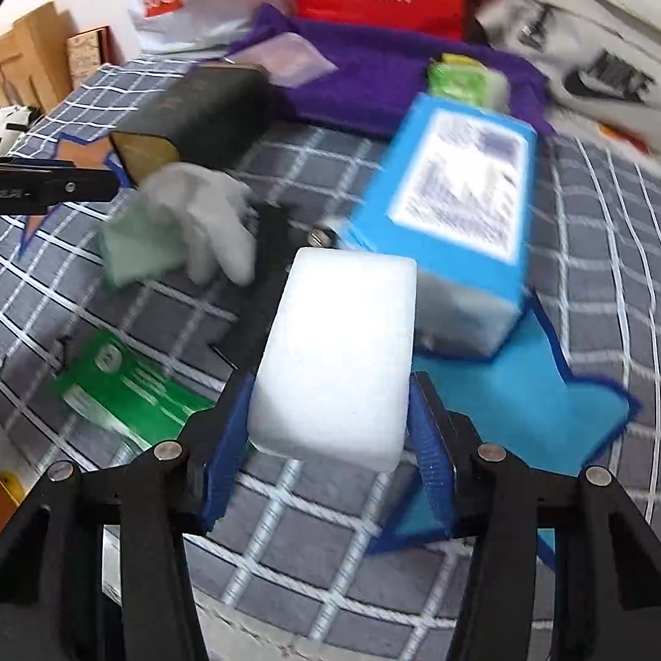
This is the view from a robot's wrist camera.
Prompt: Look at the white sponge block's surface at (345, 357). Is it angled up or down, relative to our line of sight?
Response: Up

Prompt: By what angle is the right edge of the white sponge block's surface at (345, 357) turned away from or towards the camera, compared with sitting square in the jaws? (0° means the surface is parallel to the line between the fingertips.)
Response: Towards by 2°

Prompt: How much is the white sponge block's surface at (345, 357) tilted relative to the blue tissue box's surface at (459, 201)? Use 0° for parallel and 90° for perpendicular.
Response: 7°

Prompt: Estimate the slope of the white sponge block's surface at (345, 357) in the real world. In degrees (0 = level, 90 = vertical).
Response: 6°

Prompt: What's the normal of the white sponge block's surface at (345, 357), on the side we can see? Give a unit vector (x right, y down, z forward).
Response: x=-0.03, y=-0.53, z=-0.85

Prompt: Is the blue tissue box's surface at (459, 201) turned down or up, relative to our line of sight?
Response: Up

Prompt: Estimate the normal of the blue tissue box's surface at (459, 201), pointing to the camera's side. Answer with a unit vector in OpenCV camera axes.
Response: x=-0.05, y=-0.42, z=-0.91

